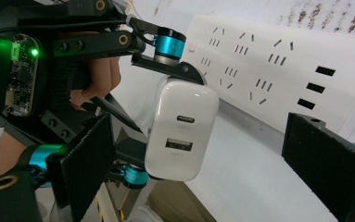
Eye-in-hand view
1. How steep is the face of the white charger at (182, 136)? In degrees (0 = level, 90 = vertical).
55 degrees.
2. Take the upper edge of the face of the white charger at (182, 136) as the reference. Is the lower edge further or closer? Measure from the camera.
Further.
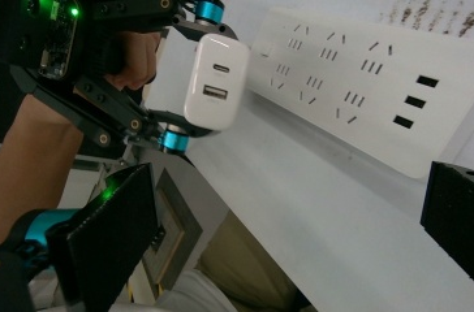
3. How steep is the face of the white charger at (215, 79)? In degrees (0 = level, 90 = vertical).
57 degrees.
